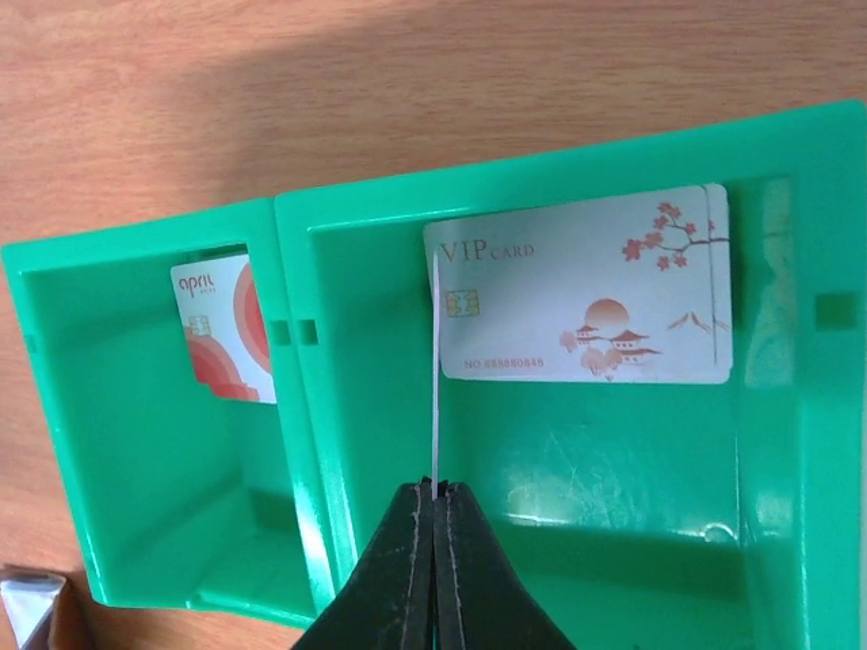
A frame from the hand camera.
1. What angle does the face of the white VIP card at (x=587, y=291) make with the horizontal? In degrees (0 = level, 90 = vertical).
3 degrees
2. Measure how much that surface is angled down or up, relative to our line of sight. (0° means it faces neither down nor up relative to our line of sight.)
11 degrees down
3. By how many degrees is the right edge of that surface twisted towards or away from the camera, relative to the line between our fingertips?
21 degrees towards
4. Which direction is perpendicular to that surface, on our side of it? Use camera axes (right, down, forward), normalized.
x=-0.37, y=0.25, z=-0.90
